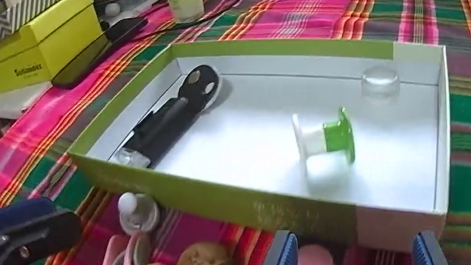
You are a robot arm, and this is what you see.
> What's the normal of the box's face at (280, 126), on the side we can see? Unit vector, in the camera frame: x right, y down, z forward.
[-0.28, -0.74, -0.61]
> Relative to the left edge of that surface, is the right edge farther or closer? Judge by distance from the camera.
Closer
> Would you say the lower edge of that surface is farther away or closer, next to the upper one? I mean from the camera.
Closer
